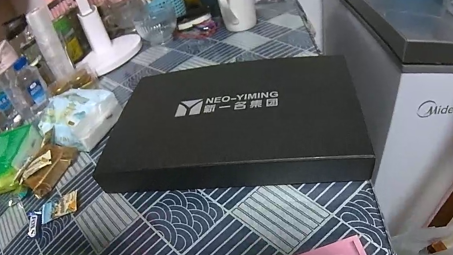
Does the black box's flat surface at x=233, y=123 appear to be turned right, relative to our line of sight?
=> No.
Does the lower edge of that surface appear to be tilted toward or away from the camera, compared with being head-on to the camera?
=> Toward the camera.
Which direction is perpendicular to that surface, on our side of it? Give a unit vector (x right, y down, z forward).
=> (-0.22, -0.72, -0.66)
